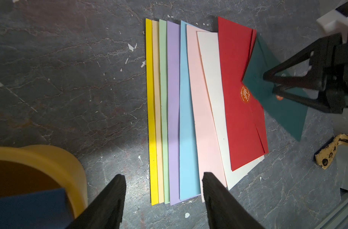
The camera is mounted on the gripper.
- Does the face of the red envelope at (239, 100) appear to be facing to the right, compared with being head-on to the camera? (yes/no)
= Yes.
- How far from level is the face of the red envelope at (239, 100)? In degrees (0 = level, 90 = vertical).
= 1 degree.
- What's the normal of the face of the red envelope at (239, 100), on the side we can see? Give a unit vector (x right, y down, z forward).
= x=0.43, y=-0.01, z=-0.90
